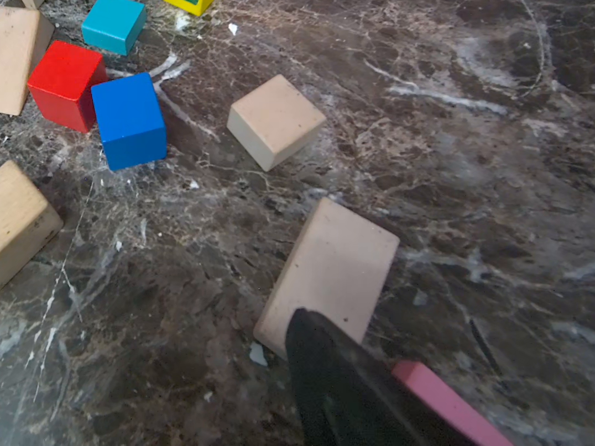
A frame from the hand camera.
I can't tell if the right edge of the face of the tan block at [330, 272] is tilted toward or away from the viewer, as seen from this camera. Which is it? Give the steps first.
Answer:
Normal (right, down, forward): x=0.26, y=-0.31, z=-0.91
Result: Away.
